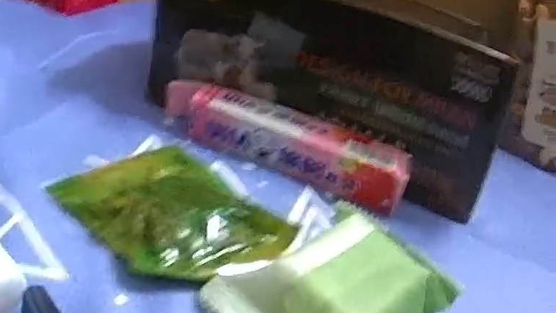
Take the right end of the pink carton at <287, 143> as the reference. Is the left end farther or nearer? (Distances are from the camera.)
Farther
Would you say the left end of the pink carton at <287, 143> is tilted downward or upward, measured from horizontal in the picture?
Upward
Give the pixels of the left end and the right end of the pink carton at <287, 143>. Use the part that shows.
<166, 98> and <404, 192>
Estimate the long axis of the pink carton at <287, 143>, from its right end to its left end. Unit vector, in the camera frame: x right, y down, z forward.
x=-0.92, y=-0.35, z=0.17
